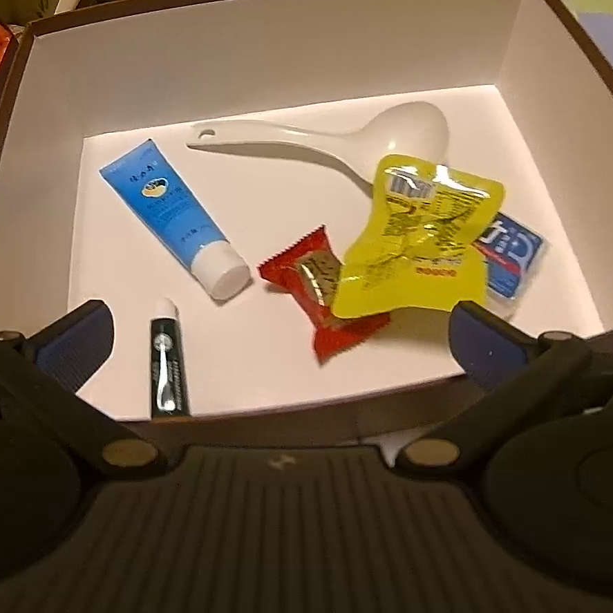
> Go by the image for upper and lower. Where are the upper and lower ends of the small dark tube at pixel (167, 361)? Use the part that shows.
(164, 305) and (170, 418)
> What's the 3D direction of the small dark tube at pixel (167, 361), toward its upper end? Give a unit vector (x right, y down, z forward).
[-0.14, -0.95, 0.30]
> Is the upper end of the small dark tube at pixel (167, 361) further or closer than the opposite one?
Further.
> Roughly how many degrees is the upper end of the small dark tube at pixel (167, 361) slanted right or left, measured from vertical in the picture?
Left by 3°.
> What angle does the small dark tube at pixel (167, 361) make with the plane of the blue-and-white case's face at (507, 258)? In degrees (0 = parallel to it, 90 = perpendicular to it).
2°.
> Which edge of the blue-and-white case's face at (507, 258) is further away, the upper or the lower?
The upper edge.
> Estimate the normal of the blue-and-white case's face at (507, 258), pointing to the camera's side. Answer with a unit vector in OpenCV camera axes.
[0.00, -0.33, -0.94]
